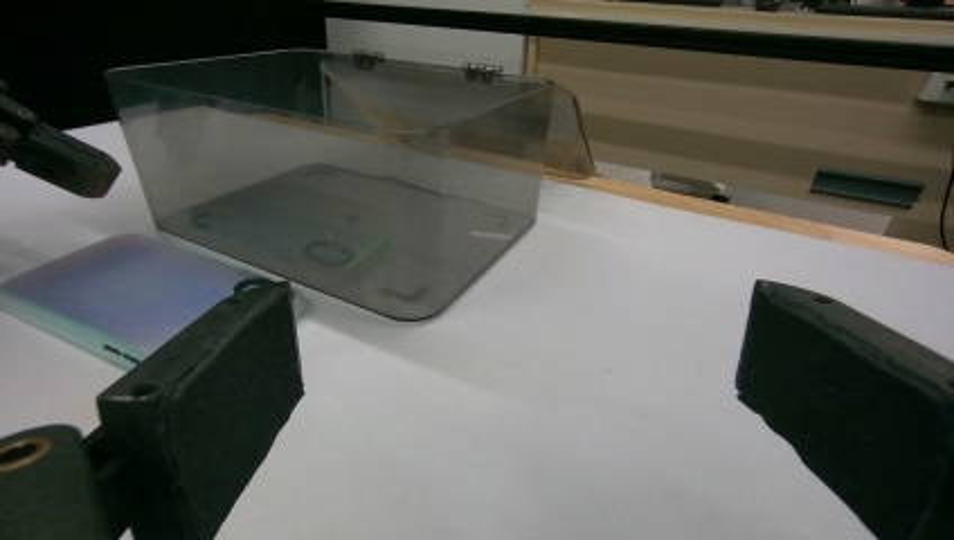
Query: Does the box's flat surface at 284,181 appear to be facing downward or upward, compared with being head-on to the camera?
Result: Down
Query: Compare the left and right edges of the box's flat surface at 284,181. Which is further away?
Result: Left
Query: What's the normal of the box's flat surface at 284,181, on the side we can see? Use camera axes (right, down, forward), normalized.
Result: [-0.46, 0.44, -0.77]
